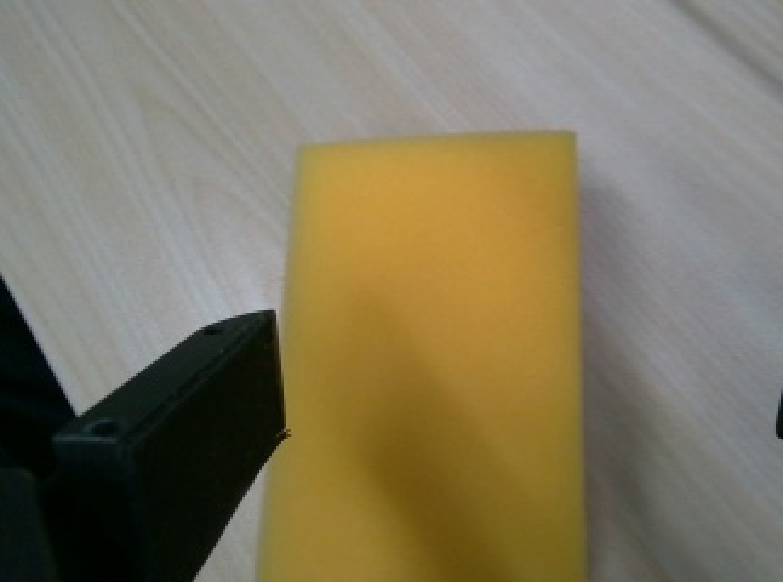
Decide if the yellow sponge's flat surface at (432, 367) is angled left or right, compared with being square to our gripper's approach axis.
left
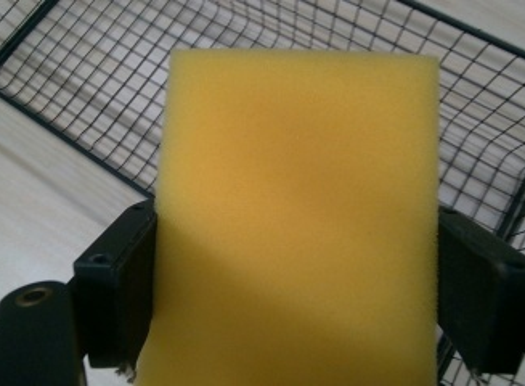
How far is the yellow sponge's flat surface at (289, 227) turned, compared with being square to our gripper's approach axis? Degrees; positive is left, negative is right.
4
